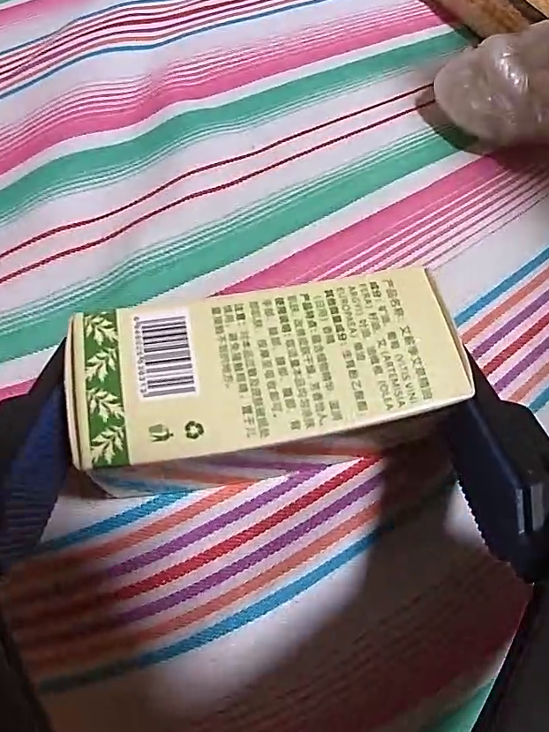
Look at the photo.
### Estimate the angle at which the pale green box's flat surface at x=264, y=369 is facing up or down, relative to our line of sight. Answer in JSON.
{"direction": "up", "degrees": 18}

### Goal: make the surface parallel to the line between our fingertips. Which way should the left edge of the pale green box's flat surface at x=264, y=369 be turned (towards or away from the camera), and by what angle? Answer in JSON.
{"turn": "away", "degrees": 4}

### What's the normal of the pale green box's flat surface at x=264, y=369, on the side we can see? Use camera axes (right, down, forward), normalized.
x=0.10, y=-0.32, z=-0.94

